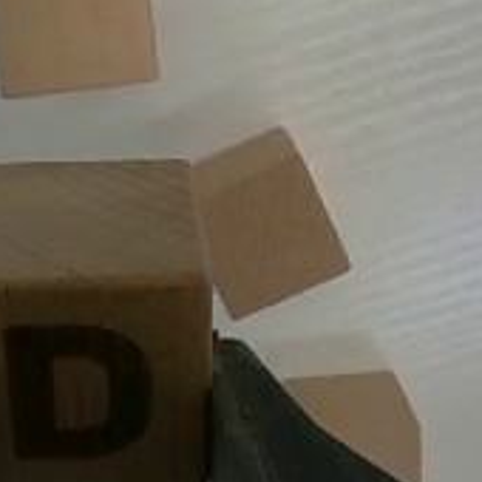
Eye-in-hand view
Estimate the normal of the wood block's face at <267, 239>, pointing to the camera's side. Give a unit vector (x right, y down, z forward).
x=0.09, y=0.30, z=-0.95
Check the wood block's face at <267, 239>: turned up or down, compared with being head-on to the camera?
Down
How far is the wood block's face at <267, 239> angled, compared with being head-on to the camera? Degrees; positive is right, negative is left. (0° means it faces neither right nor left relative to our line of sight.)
7
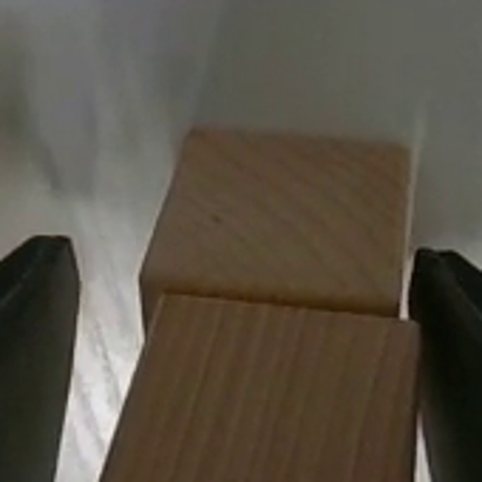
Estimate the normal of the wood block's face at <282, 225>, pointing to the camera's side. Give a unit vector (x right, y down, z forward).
x=0.00, y=-0.74, z=-0.68
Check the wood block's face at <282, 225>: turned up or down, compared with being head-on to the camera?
Up
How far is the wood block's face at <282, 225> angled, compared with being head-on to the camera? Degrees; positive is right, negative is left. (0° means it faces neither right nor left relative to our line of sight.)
2
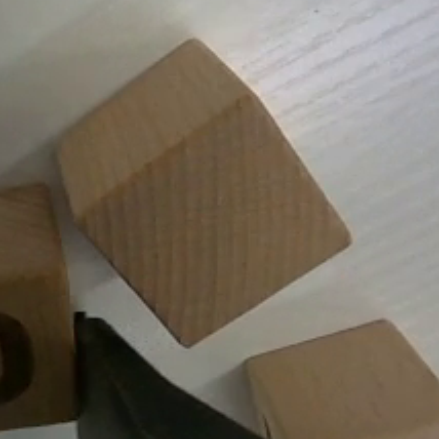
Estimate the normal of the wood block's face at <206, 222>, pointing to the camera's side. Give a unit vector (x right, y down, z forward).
x=0.26, y=0.43, z=-0.86
